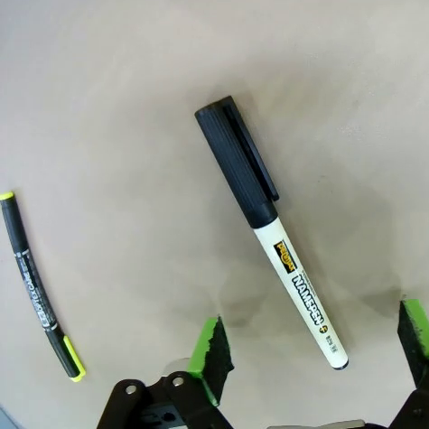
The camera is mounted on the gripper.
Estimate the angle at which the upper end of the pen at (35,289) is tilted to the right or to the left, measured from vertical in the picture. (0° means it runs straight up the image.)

21 degrees to the left.

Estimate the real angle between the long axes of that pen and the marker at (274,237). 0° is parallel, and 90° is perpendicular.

21 degrees.

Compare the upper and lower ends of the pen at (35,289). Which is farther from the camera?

The lower end.

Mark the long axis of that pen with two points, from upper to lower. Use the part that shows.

(6,192) and (80,380)

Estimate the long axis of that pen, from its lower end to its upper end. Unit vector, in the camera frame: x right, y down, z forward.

[-0.12, -0.94, -0.31]

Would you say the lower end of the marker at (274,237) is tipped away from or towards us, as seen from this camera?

Away from us.

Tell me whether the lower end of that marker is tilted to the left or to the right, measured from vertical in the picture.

To the right.

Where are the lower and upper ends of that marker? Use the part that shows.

(340,370) and (211,103)

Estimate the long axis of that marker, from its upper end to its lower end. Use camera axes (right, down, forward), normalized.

[0.45, 0.87, 0.20]

